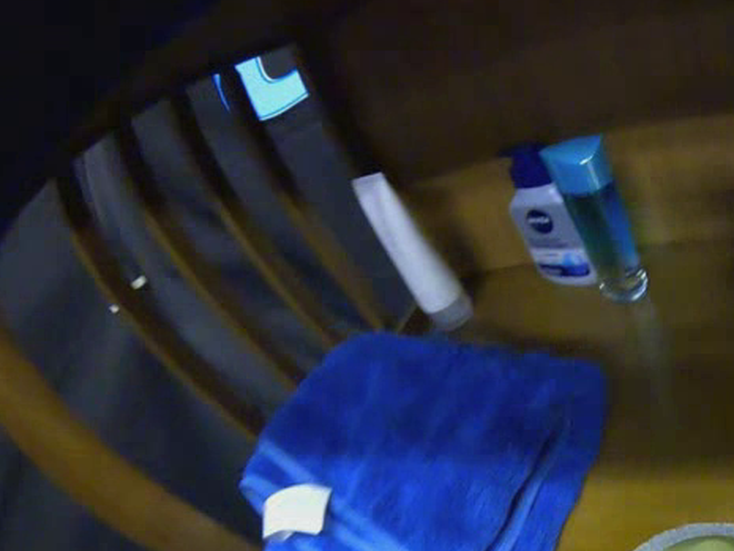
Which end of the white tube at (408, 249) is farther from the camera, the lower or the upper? The lower end
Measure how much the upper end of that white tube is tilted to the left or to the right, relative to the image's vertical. To the left by 33°
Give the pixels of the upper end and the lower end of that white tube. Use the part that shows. (362, 174) and (460, 324)
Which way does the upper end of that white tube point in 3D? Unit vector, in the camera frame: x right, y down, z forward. x=-0.55, y=-0.76, z=-0.35
